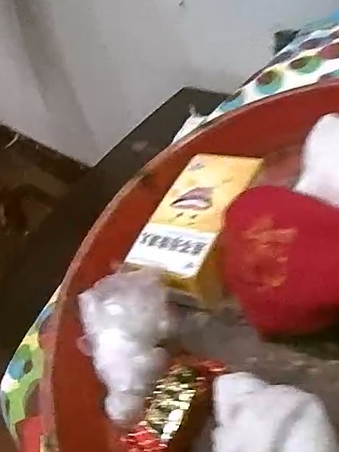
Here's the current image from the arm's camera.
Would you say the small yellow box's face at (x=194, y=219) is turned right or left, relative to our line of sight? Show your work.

Normal (right, down, forward): (-0.40, -0.68, -0.62)
Result: left

